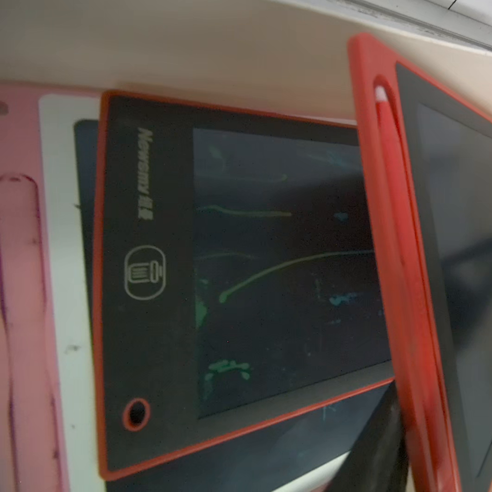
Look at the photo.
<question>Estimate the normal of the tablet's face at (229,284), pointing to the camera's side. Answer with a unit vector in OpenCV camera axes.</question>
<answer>x=0.08, y=-0.03, z=-1.00</answer>
